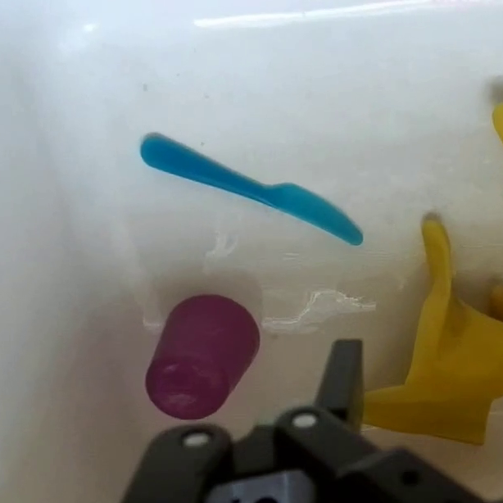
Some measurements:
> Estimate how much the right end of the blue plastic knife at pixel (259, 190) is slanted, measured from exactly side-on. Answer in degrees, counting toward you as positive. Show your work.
Ends: right (366, 230); left (139, 145)
Axis, left to right (right, down, forward): [0.94, 0.33, -0.04]
Result: 4
